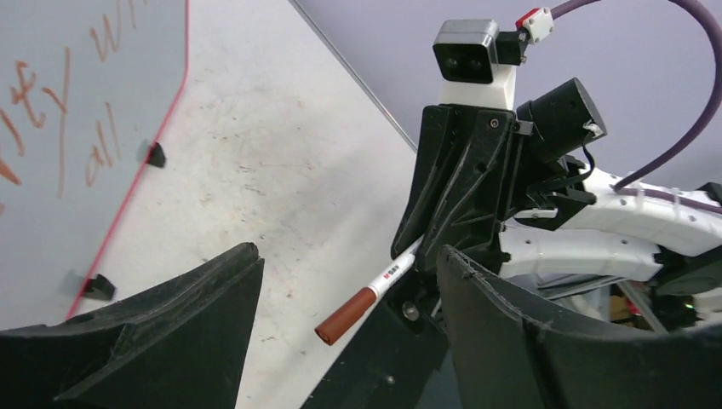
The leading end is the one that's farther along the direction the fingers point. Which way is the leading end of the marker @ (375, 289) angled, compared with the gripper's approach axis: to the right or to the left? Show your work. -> Ends: right (426, 240); left (321, 340)
Axis, left to right (right, down, forward): (0.57, -0.34, 0.75)
Fingers: (0.01, -0.77, 0.64)
Result: right
